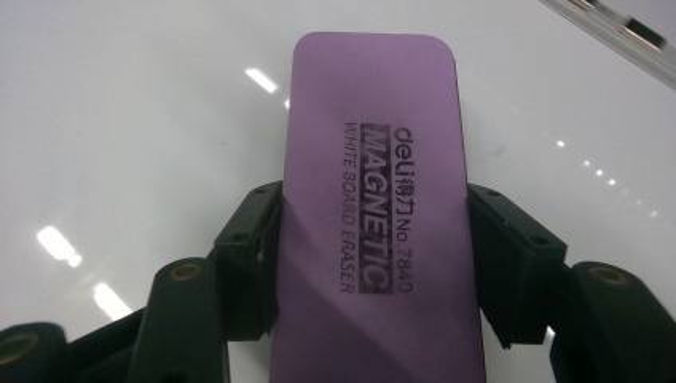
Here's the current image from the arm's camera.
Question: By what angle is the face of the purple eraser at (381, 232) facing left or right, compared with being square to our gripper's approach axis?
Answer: 1° left

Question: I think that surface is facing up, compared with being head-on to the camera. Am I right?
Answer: yes

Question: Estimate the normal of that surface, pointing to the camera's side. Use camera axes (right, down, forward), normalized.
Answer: (0.00, -0.25, -0.97)

